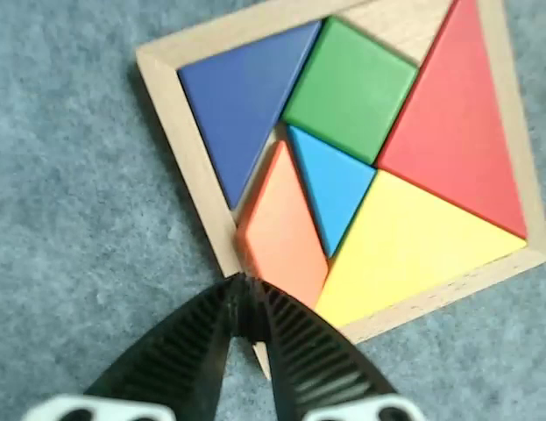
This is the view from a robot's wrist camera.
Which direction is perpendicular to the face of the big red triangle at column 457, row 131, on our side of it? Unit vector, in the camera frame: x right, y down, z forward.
x=0.16, y=0.16, z=-0.97

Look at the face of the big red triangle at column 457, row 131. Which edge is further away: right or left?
The right edge.

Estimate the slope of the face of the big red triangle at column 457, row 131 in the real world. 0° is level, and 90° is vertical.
1°.

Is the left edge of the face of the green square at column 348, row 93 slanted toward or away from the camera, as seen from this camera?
Toward the camera.

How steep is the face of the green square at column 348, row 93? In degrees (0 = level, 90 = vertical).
1°.

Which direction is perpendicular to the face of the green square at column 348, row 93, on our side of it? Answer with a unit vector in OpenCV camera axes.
x=0.15, y=0.15, z=-0.98

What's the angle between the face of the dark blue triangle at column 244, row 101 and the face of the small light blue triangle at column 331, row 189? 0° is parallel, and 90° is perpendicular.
0°.

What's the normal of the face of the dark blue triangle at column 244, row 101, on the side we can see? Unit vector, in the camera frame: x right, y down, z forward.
x=0.15, y=0.15, z=-0.98

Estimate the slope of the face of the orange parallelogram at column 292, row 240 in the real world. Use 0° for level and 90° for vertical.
5°.

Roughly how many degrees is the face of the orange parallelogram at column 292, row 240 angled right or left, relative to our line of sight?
17° right.

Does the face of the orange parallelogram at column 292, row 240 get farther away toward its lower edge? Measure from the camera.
Yes.

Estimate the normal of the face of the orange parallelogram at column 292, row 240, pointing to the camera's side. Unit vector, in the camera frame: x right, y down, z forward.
x=0.24, y=0.12, z=-0.96

